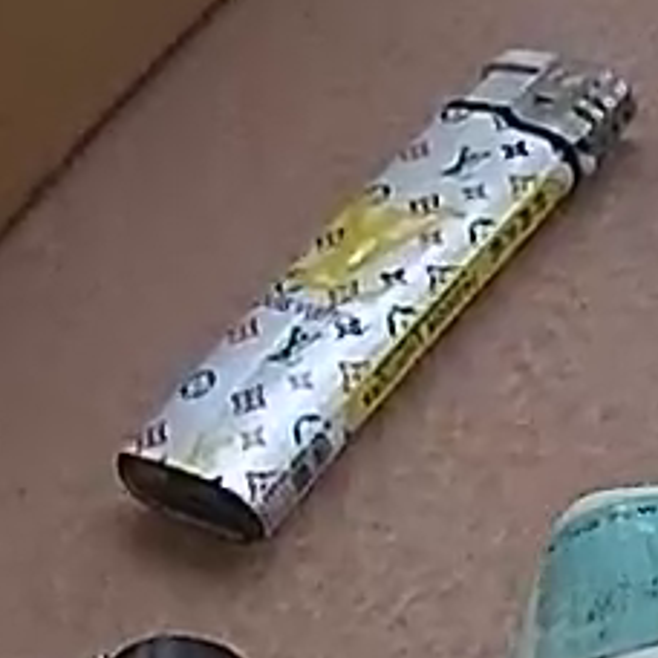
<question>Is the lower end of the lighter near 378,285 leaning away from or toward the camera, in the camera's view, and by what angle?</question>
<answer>33° toward.</answer>
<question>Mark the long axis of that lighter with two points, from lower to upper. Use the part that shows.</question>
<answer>168,527 and 599,54</answer>
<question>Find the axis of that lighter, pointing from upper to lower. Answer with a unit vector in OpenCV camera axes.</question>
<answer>[-0.58, 0.65, -0.49]</answer>
